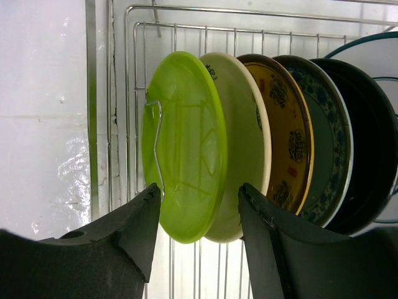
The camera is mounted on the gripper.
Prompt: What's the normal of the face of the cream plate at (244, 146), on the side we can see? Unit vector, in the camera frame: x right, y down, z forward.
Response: (-0.87, 0.01, -0.48)

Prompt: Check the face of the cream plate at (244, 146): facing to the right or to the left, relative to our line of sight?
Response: left

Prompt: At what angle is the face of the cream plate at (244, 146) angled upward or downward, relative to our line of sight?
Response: 0°

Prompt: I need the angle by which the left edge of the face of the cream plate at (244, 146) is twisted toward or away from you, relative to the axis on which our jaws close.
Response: away by 60°

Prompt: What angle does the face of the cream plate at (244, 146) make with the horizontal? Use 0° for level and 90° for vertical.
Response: 66°

